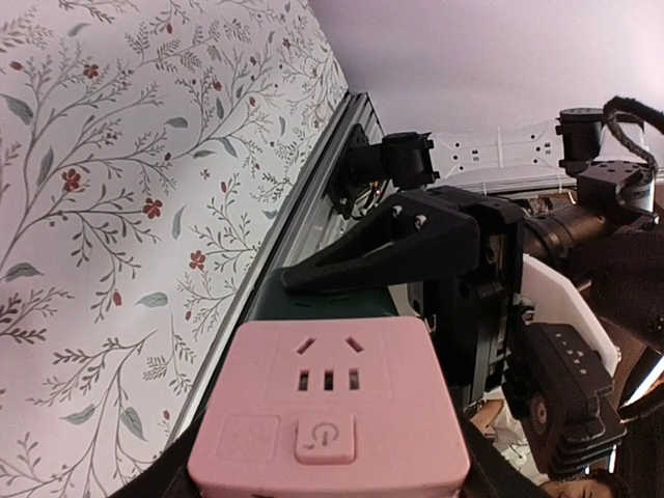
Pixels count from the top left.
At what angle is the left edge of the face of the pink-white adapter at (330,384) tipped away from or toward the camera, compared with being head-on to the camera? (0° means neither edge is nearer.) Toward by 1 deg.
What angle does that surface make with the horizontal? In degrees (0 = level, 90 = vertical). 72 deg.
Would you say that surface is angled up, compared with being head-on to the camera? Yep.
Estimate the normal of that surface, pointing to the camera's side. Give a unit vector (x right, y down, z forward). x=0.01, y=-0.88, z=-0.48
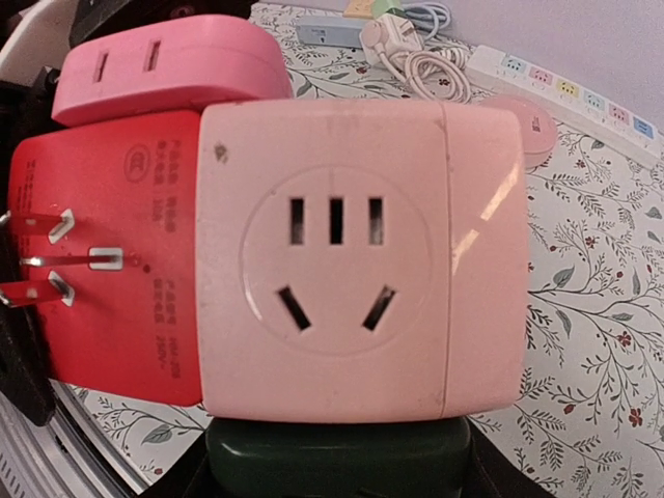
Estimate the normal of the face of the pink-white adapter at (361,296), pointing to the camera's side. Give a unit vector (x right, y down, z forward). x=-0.01, y=0.00, z=-1.00
